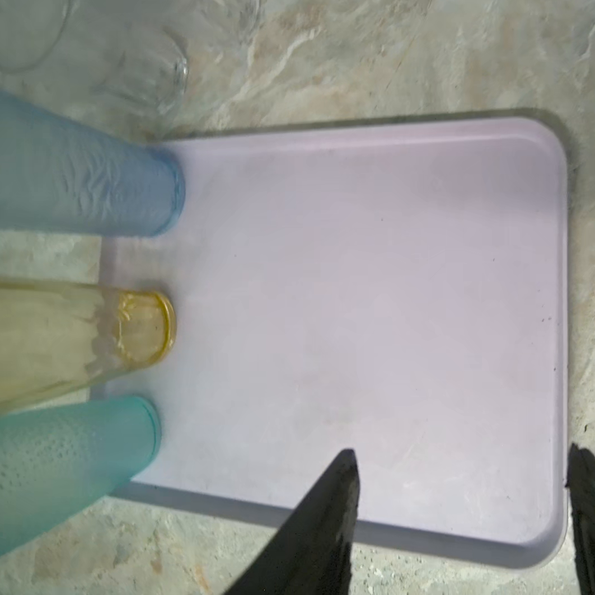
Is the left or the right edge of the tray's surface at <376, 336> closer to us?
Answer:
right
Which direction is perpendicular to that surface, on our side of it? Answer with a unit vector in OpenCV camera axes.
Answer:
(-0.58, 0.02, -0.82)
